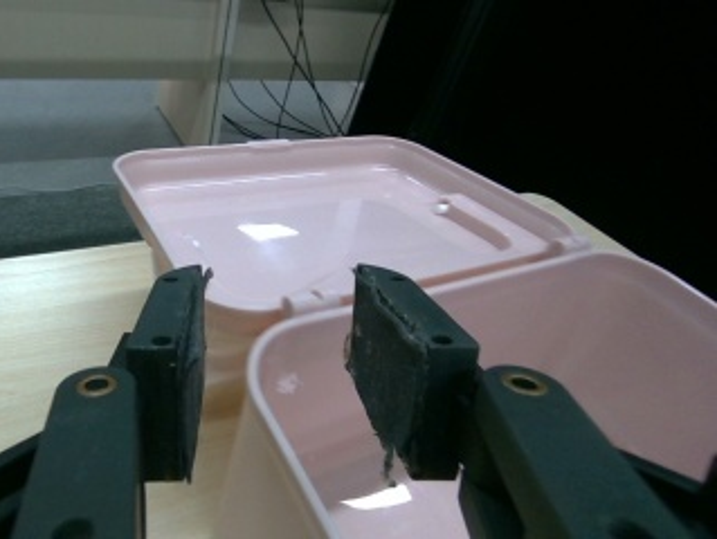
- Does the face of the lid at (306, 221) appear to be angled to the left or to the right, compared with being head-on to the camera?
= right
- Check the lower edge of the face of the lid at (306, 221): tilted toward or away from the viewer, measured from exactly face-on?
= toward
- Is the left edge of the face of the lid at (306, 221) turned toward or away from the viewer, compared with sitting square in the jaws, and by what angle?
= toward by 6 deg
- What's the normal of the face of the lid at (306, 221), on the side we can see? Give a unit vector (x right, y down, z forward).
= x=0.24, y=-0.81, z=-0.53
